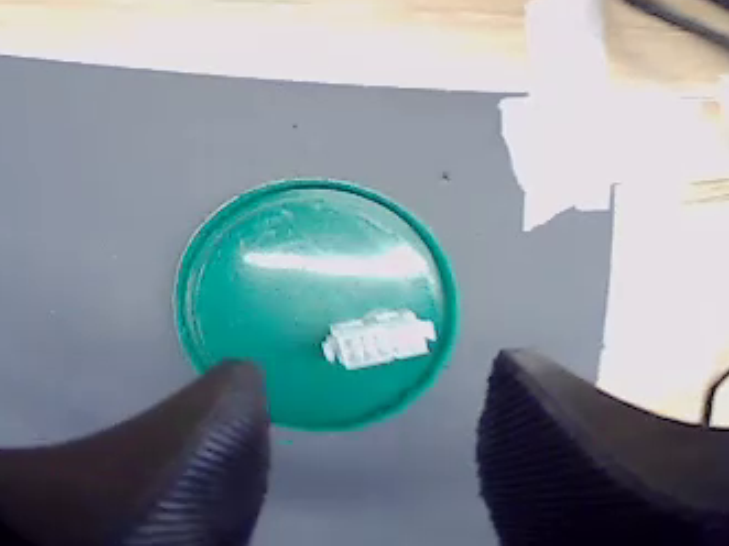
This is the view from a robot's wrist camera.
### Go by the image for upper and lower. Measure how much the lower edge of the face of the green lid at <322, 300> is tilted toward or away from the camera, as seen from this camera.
away by 6 deg

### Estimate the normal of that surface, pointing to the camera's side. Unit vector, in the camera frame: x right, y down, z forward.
(0.03, 0.06, -1.00)

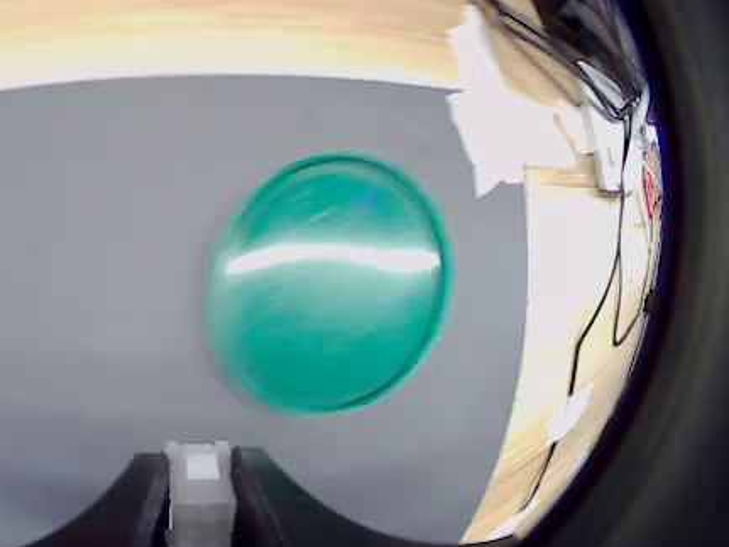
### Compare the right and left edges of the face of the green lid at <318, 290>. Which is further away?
right

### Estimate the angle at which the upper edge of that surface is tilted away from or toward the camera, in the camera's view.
away by 1 deg

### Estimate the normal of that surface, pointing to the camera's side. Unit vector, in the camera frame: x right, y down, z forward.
(0.30, -0.05, -0.95)

